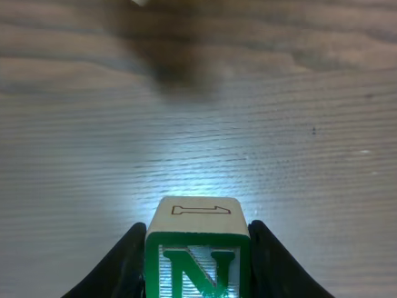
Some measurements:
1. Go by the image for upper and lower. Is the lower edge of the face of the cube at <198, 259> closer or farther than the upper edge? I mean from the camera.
Farther
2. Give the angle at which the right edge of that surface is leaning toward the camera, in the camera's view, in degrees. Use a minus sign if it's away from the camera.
0
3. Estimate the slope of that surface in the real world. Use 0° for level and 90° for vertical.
15 deg
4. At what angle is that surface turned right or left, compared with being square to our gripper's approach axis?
1 deg left
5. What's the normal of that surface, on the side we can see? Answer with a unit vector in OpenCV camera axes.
[0.01, 0.10, -1.00]
